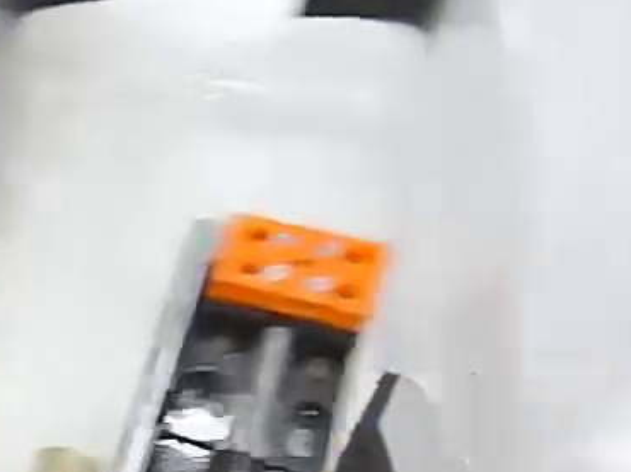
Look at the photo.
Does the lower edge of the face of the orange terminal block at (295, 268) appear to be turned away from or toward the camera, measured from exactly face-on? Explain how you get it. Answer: Normal (right, down, forward): [0.22, -0.51, -0.83]
Result: toward
